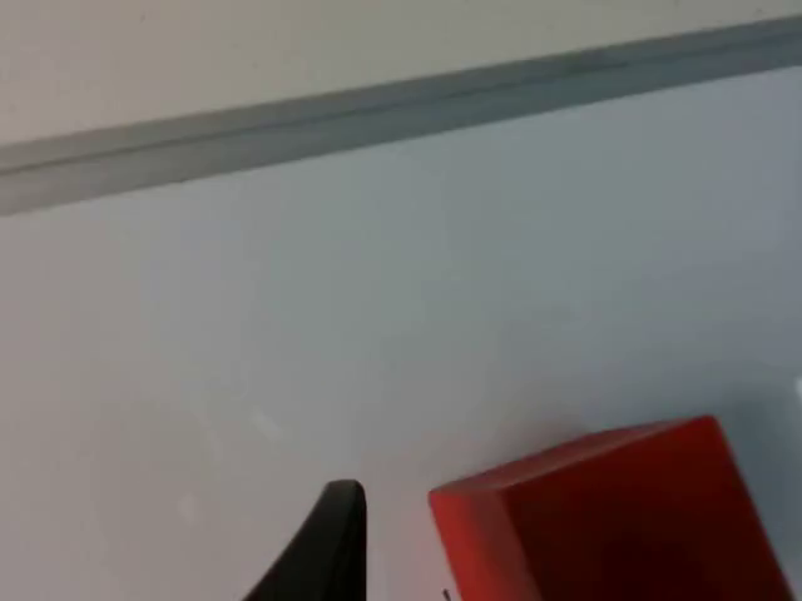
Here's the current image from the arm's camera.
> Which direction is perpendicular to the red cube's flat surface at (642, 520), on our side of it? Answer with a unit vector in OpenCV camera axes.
x=0.24, y=-0.29, z=-0.93
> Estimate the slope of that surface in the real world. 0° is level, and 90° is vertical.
1 degree
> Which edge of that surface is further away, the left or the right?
The right edge
